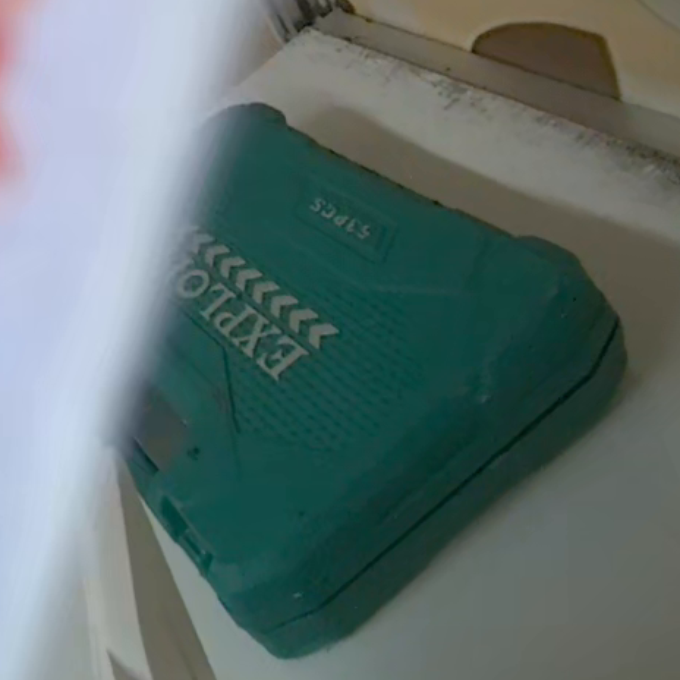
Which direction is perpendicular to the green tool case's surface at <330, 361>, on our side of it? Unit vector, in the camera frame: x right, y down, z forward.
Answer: x=-0.33, y=-0.60, z=-0.73
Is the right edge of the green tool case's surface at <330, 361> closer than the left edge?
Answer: yes
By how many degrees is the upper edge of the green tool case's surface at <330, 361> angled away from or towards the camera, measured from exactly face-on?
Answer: 39 degrees away from the camera
